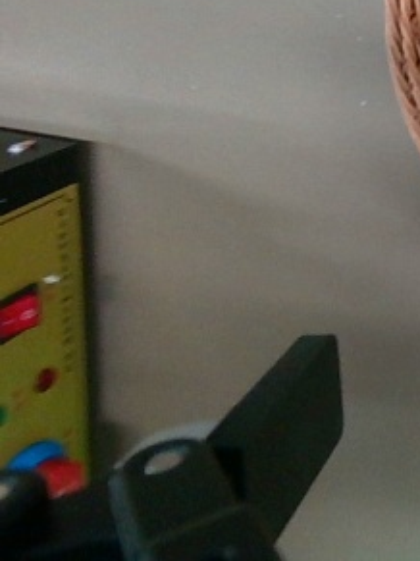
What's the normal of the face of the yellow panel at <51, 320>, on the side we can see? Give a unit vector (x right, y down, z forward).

(0.87, 0.19, -0.46)

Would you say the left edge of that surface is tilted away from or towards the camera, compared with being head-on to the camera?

towards the camera

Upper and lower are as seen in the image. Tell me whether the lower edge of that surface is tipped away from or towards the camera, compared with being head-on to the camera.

away from the camera

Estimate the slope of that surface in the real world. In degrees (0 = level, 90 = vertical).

90°

